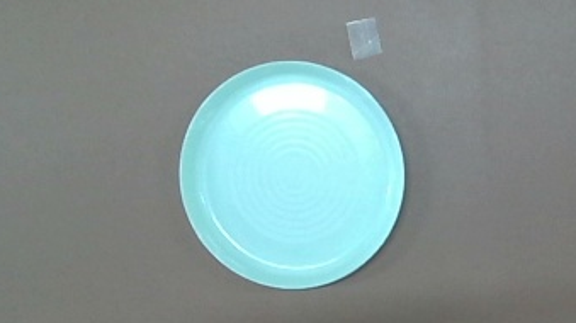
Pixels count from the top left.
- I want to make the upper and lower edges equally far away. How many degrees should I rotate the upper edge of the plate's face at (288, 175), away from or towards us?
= turn it away from us by 1 deg
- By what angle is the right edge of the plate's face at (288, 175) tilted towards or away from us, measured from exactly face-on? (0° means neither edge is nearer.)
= towards by 10 deg
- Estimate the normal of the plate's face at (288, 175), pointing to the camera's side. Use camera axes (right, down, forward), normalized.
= (-0.17, 0.00, -0.99)
